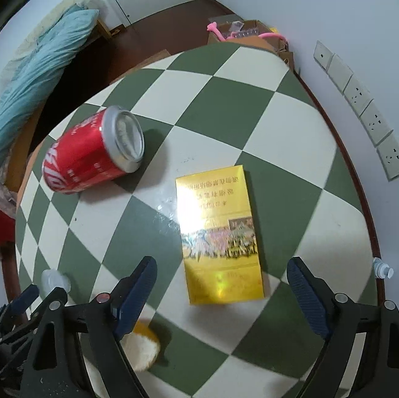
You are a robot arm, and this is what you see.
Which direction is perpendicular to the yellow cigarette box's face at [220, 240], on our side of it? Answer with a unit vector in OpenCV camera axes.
x=-0.27, y=-0.23, z=-0.94

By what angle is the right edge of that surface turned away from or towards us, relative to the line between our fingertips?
9 deg towards us.

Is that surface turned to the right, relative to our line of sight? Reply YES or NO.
NO

